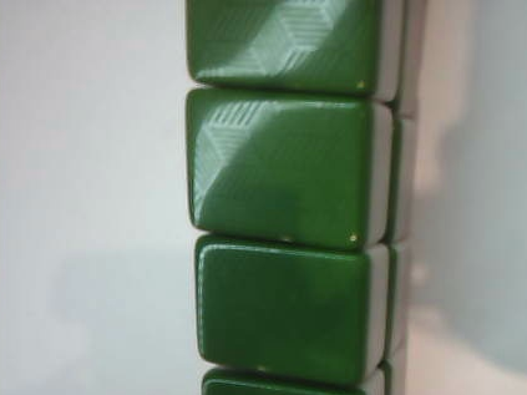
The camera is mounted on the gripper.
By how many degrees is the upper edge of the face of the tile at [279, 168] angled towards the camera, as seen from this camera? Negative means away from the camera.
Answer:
1
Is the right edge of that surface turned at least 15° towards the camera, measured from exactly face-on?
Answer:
Yes.
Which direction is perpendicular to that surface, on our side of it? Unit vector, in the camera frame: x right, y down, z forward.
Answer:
x=-0.48, y=0.07, z=-0.88
